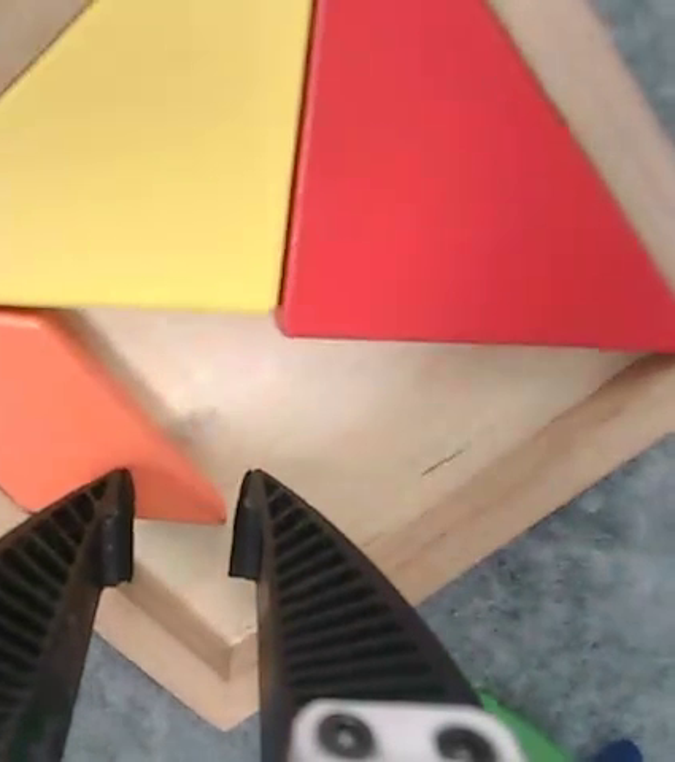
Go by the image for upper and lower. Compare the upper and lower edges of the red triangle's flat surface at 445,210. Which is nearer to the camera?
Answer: Upper.
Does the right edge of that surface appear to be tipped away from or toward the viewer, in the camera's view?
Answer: Away.
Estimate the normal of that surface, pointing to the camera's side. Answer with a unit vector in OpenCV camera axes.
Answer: x=0.24, y=0.36, z=-0.90
